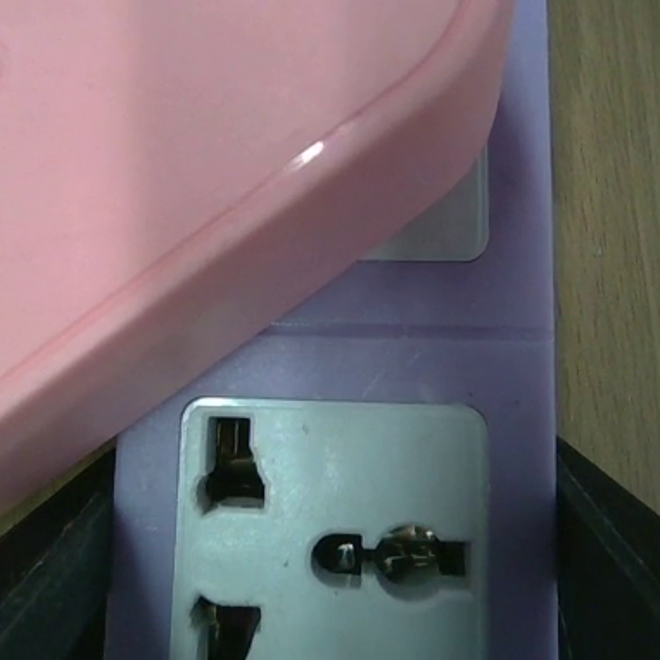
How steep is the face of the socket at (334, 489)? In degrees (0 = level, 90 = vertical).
22°

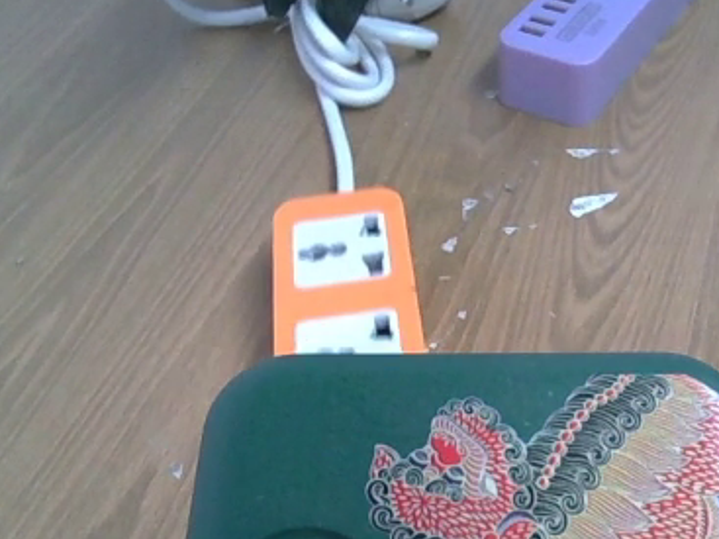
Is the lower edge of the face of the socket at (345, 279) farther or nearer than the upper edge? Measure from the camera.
nearer

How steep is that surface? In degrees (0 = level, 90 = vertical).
1°

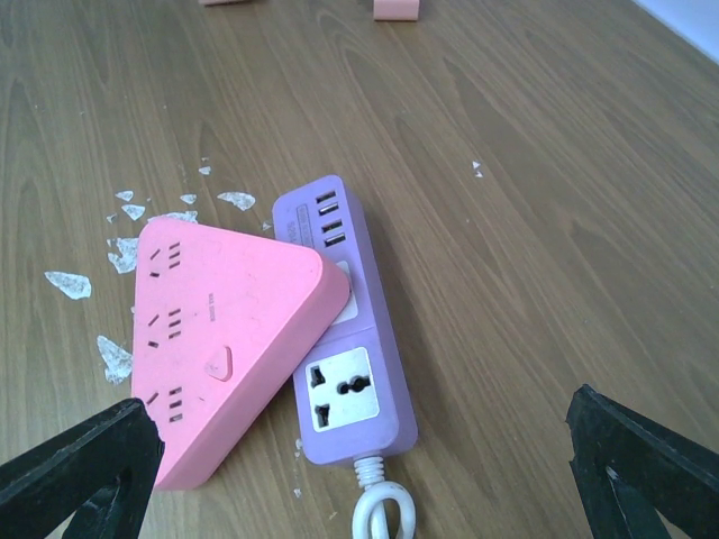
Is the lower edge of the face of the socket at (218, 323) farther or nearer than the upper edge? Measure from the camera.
nearer

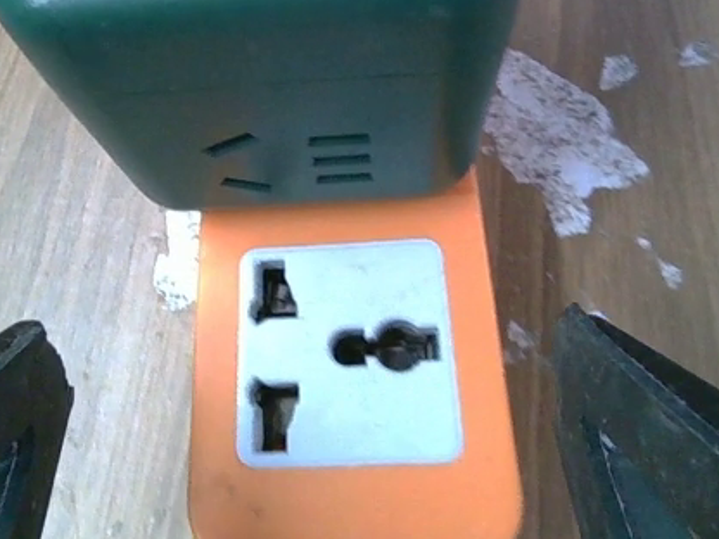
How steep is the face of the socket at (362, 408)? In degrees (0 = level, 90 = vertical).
1°

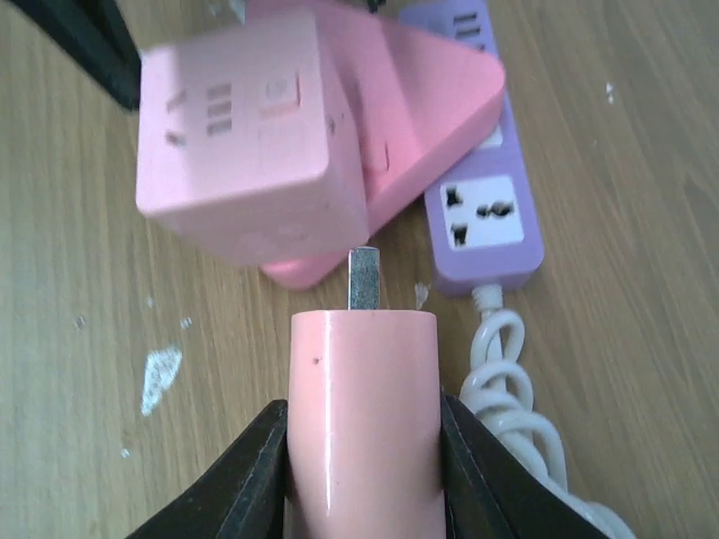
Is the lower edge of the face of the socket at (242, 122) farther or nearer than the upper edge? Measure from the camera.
nearer

